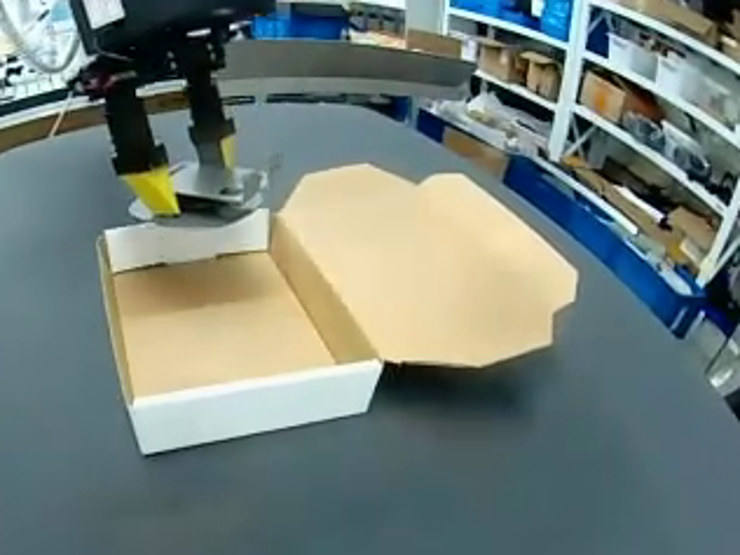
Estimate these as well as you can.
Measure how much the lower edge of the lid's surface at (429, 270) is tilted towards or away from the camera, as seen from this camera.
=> 55° towards the camera
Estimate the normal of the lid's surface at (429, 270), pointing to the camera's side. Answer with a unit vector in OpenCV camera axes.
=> x=0.00, y=-0.80, z=-0.60
